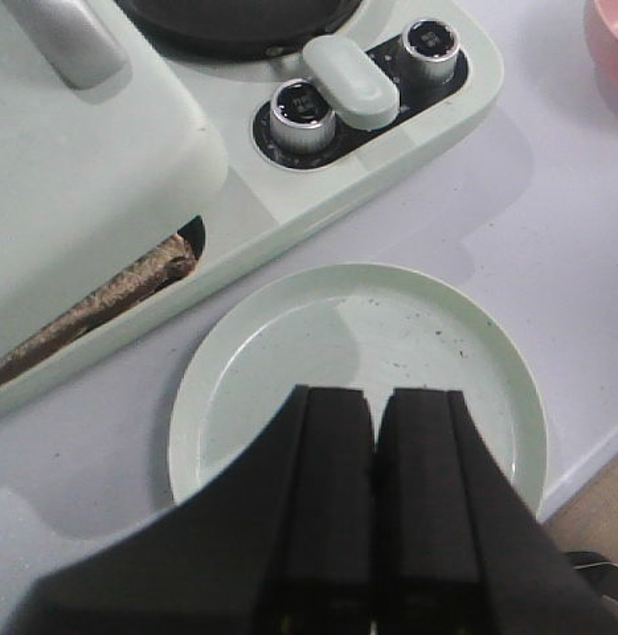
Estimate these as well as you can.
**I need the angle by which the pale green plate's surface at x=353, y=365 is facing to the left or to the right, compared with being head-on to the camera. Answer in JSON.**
{"direction": "right", "degrees": 5}

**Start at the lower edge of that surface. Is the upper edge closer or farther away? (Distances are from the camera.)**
farther away

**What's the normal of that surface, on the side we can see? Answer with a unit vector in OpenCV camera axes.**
[0.02, -0.39, -0.92]

